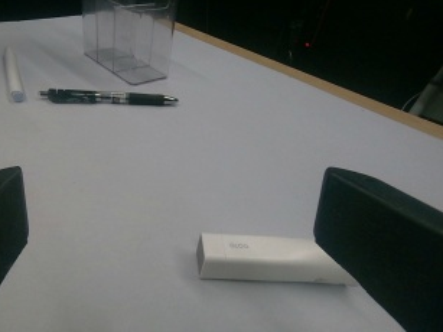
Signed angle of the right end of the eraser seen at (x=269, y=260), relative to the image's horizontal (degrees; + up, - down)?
-4
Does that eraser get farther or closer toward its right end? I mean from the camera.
farther
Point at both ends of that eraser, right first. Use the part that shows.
(x=355, y=266) and (x=196, y=255)
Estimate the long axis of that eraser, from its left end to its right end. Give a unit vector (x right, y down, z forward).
(0.97, 0.07, 0.25)
